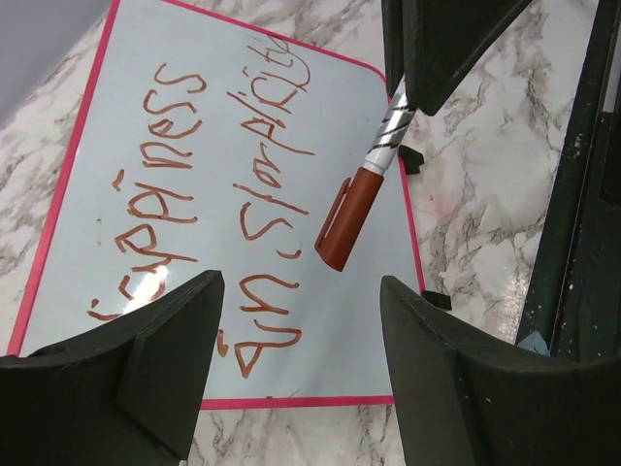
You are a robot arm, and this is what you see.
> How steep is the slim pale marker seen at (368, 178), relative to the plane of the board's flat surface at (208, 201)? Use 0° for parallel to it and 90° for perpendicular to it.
44°
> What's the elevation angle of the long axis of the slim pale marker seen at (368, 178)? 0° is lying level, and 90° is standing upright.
29°
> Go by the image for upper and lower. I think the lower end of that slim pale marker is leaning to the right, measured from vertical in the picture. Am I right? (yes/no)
no
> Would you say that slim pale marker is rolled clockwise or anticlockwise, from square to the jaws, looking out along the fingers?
clockwise
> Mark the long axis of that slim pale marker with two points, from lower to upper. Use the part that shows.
(325, 264) and (415, 83)
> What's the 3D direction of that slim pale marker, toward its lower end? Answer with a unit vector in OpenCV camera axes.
(-0.42, 0.88, 0.19)
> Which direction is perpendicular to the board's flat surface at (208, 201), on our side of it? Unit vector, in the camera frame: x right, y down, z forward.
(0.37, -0.42, -0.83)
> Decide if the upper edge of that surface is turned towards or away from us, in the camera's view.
away
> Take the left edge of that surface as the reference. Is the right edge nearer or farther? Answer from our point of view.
farther
